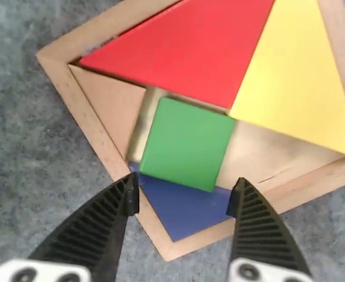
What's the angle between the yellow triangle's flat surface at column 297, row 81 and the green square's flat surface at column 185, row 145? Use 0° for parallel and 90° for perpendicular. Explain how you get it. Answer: Normal (right, down, forward): [0.05, 0.27, -0.96]
Other normal: [0.05, 0.24, -0.97]
Result: 2°
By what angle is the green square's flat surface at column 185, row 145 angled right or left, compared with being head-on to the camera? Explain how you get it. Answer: Normal (right, down, forward): [0.05, 0.24, -0.97]
Result: 6° right
